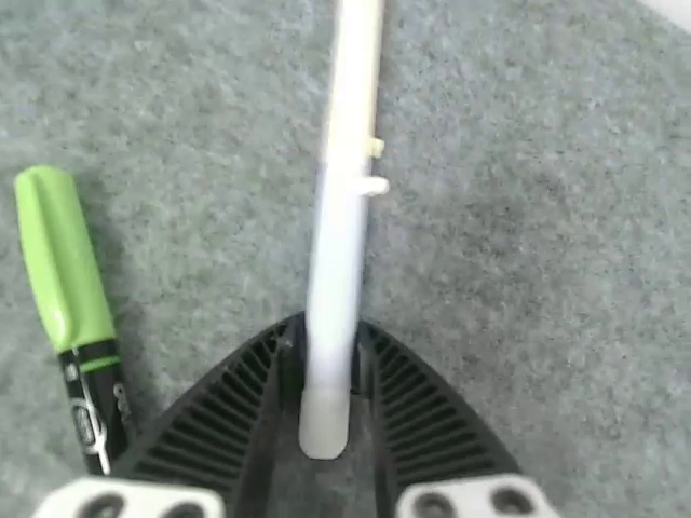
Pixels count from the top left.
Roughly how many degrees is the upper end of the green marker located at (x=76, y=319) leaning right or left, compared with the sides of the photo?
16° left
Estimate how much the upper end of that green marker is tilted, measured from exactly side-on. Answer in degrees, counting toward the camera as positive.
-5
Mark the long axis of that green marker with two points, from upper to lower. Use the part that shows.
(x=32, y=167) and (x=119, y=469)
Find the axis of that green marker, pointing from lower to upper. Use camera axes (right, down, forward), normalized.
[-0.29, -0.95, 0.04]
